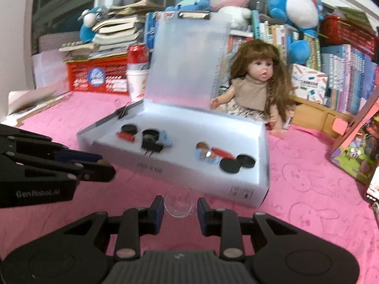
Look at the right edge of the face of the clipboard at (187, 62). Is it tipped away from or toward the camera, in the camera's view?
Toward.

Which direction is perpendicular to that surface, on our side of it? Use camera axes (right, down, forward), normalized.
[-0.31, 0.13, -0.94]

